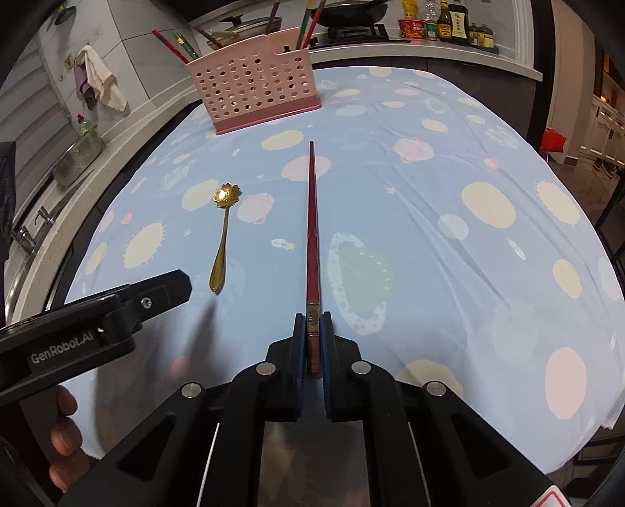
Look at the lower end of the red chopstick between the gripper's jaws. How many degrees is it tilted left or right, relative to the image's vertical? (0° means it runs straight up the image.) 0°
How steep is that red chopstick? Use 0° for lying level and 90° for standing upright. 3°
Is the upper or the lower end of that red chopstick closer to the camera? Lower
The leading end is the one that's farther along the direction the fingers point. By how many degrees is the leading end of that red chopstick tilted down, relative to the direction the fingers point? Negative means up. -38
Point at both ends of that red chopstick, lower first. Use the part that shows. (313, 376) and (312, 140)
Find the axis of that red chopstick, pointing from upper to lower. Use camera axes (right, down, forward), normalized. (0.00, 0.77, -0.64)
